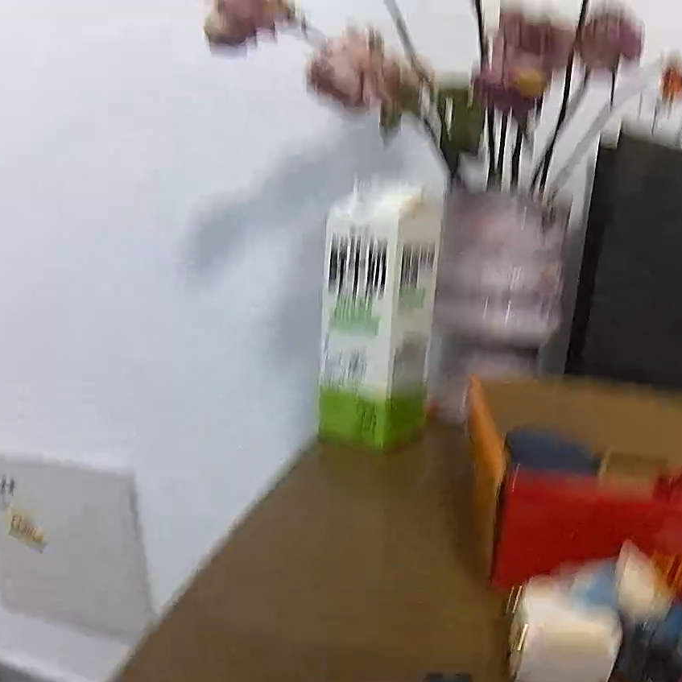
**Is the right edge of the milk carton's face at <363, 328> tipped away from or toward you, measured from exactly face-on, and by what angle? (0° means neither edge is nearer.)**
33 degrees toward me

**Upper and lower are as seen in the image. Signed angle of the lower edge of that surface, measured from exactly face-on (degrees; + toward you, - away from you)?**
-7

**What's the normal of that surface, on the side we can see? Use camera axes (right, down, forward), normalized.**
(-0.57, 0.13, -0.81)

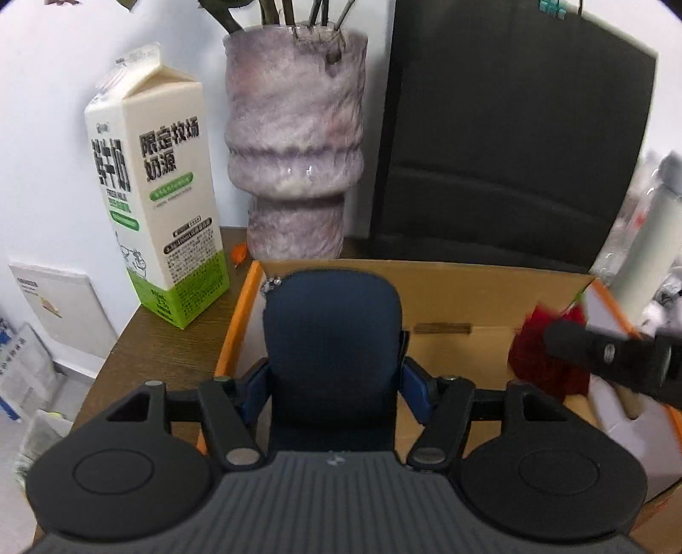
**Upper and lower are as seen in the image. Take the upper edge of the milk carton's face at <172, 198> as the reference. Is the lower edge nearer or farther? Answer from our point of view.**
farther

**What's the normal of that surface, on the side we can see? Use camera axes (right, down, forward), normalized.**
(0.89, 0.33, -0.33)

